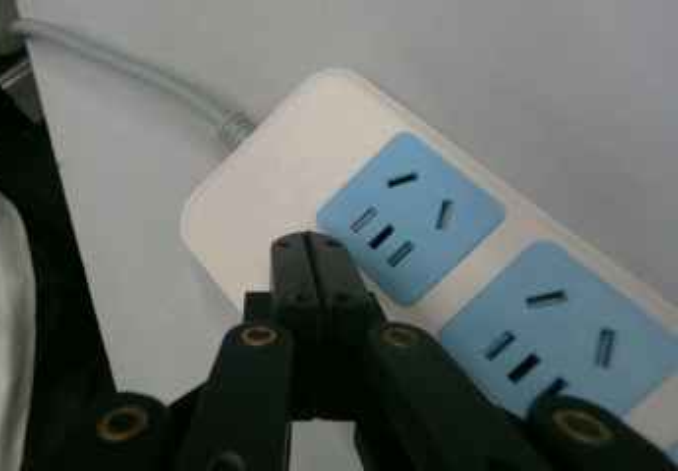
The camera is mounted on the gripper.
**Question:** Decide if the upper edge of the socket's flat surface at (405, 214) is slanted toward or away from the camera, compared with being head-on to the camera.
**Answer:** away

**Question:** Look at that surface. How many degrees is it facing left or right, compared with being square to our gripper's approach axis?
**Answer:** left by 23°

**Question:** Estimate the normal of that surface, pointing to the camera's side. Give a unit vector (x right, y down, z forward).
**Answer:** [-0.16, -0.24, -0.96]

